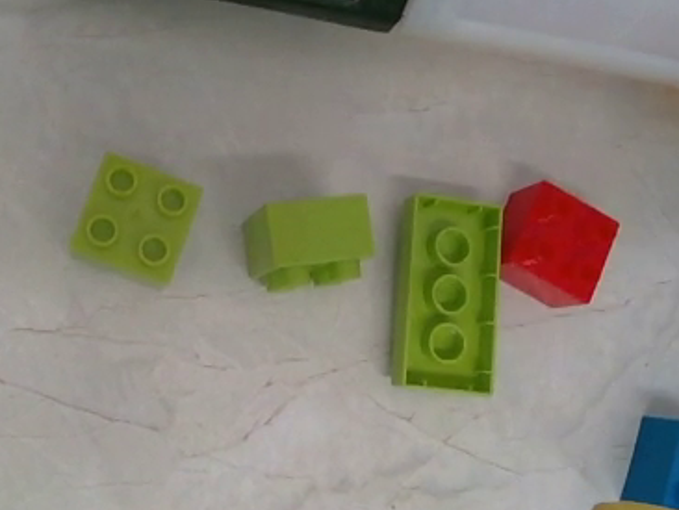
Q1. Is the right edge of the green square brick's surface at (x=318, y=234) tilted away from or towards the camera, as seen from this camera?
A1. Away.

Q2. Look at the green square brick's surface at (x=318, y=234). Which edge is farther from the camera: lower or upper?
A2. Upper.

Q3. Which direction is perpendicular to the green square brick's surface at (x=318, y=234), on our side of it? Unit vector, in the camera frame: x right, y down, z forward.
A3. x=0.34, y=-0.19, z=-0.92

